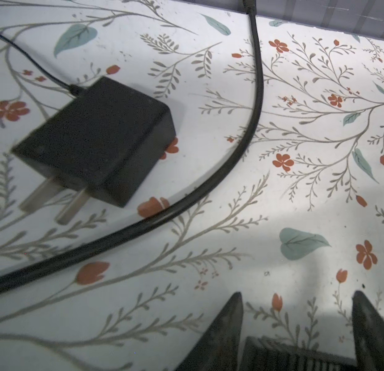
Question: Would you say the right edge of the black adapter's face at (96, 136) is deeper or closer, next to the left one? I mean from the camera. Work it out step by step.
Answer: Normal (right, down, forward): x=-0.10, y=-0.42, z=-0.90
Result: closer

